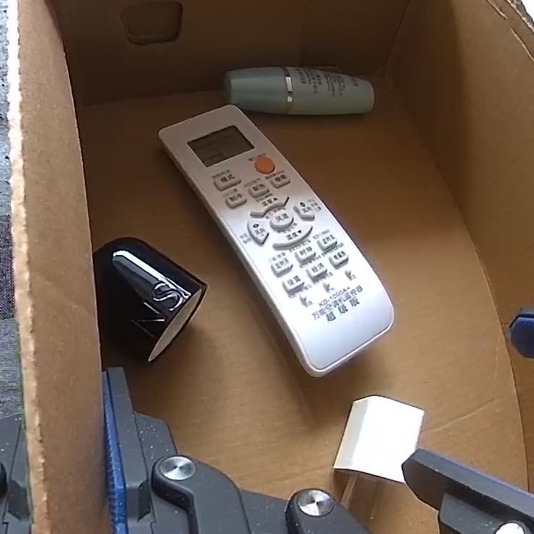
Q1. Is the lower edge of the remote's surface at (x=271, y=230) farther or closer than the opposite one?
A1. Closer.

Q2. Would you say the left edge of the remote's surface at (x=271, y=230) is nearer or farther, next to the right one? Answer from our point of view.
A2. Nearer.

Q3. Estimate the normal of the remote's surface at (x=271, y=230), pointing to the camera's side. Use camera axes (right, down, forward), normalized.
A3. (0.17, -0.49, -0.86)

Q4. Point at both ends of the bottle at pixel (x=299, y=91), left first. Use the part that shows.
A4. (x=224, y=89) and (x=373, y=97)

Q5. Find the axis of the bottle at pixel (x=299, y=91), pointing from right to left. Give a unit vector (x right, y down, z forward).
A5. (-0.97, 0.03, -0.26)

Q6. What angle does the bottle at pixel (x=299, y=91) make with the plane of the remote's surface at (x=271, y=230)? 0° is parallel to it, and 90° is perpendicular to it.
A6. 3 degrees.

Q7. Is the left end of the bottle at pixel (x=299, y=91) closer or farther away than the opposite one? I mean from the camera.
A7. Closer.

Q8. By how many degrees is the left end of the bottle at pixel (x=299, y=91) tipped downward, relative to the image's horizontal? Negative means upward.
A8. -3

